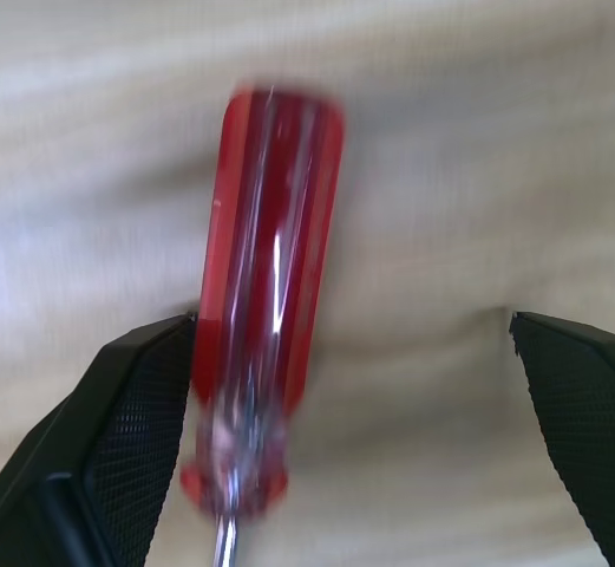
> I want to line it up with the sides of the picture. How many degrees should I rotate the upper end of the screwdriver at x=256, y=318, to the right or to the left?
turn it 8 degrees left
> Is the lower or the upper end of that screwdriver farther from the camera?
lower
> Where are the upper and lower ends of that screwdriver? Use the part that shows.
x=289, y=88 and x=222, y=566
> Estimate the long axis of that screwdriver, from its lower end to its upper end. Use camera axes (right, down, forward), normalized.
[0.15, -0.98, -0.16]
